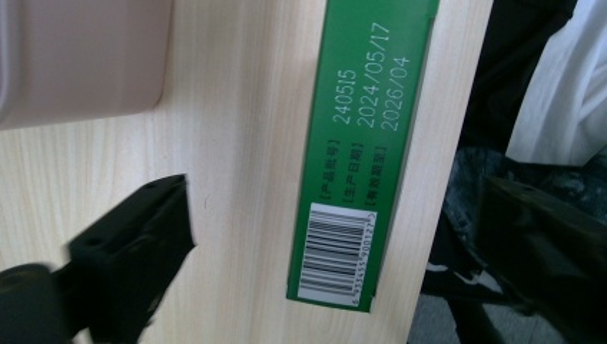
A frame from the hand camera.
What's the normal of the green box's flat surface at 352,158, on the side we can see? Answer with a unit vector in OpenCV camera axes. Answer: (-0.06, 0.22, -0.97)
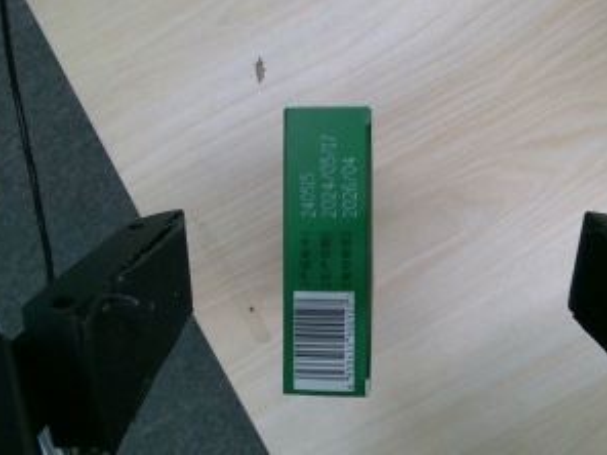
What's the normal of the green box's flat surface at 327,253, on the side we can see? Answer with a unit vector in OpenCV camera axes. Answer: (-0.13, 0.05, -0.99)
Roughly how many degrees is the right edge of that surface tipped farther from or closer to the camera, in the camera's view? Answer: 4° closer.
